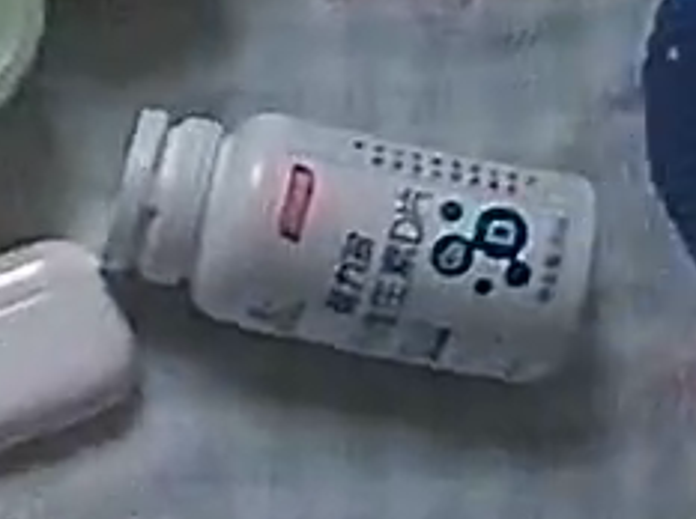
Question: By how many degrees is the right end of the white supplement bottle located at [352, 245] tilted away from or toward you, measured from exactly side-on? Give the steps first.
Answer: Ends: right [587, 299]; left [117, 182]
Axis, left to right (right, down, forward): x=0.96, y=0.27, z=0.05
Result: 3° away.

